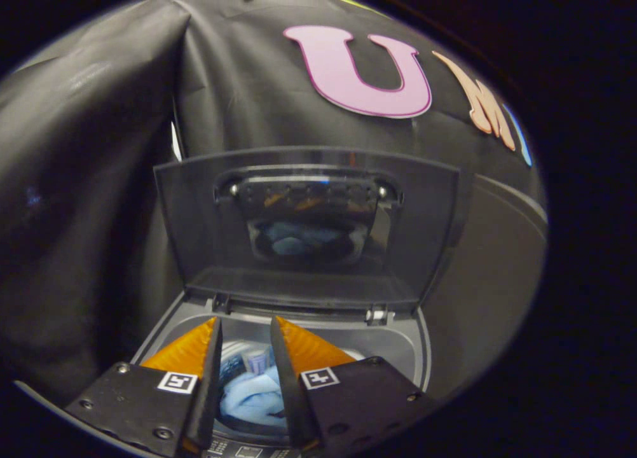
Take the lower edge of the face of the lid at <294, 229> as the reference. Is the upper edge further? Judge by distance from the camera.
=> No
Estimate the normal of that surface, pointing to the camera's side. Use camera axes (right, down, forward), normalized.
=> (-0.02, 0.46, -0.89)
